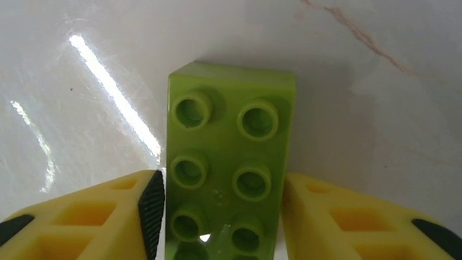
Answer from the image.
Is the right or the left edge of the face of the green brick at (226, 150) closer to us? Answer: Right
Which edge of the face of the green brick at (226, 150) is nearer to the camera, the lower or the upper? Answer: Upper
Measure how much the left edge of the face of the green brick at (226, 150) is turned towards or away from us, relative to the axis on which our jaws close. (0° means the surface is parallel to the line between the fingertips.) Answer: 10 deg away
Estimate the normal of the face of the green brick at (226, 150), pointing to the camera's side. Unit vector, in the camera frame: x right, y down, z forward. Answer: x=-0.13, y=0.38, z=-0.91
